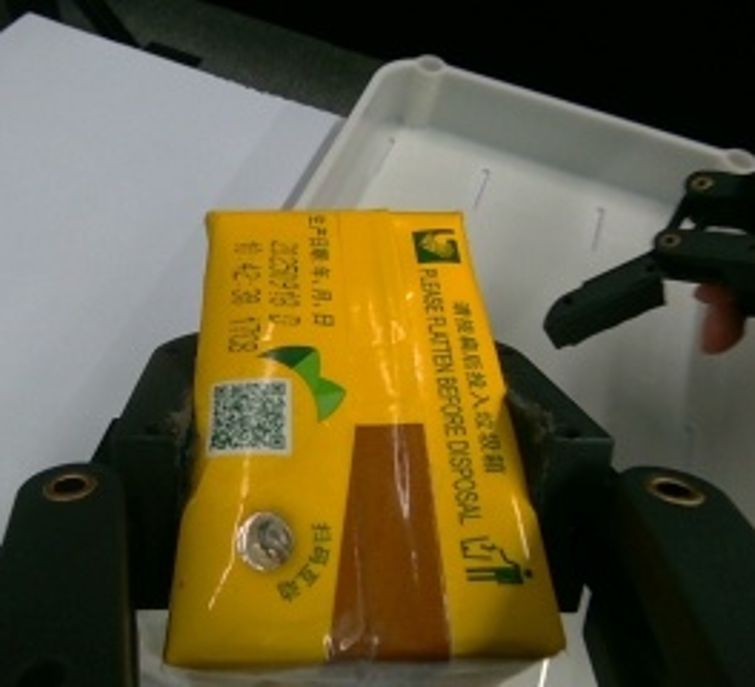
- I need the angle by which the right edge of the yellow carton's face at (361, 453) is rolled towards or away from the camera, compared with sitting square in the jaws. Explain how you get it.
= Normal (right, down, forward): [0.18, -0.54, -0.82]
Line between the fingertips: [0.99, 0.00, 0.16]
Result: Away by 3 degrees
